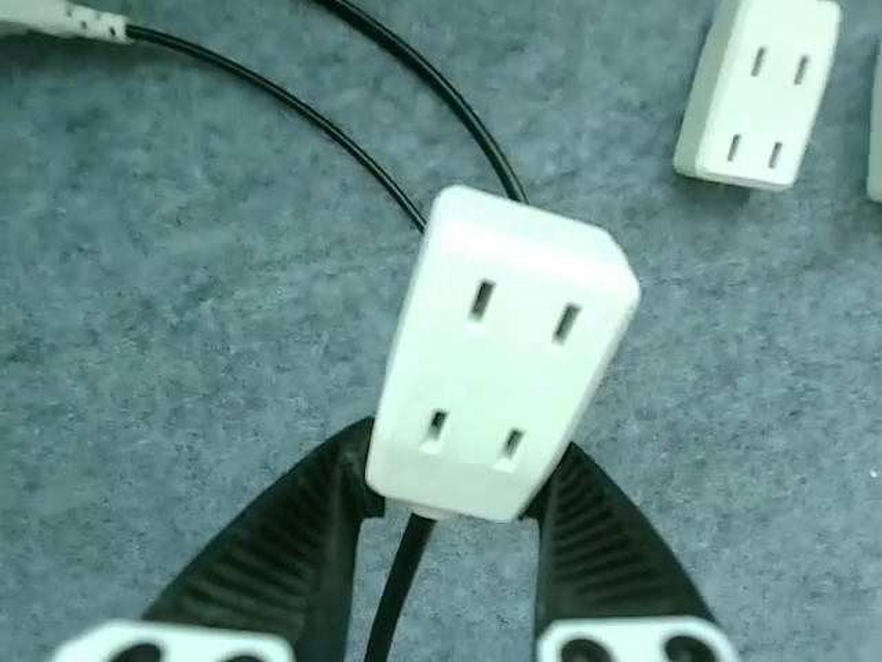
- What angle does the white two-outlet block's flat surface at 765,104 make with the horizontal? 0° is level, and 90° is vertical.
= 3 degrees
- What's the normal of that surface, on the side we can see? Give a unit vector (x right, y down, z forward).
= (-0.02, 0.30, -0.95)
